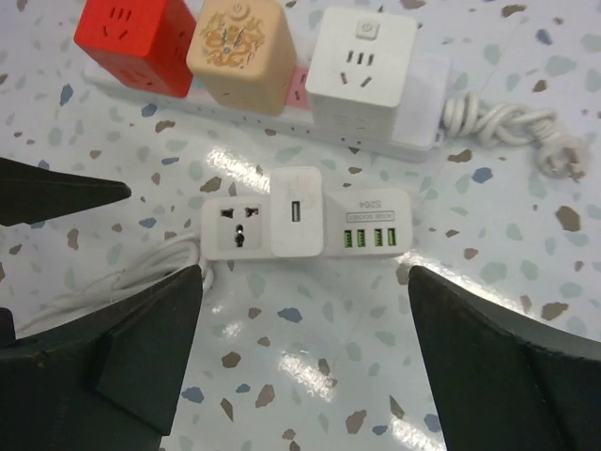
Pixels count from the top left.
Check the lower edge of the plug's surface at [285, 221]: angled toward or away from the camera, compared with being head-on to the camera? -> Toward.
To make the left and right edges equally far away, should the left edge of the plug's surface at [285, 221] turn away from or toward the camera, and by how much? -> Turn it toward the camera by 9°.
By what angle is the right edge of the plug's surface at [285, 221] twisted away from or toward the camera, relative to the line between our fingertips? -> Toward by 5°.
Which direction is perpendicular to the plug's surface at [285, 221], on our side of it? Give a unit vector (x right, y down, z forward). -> (-0.12, -0.14, -0.98)
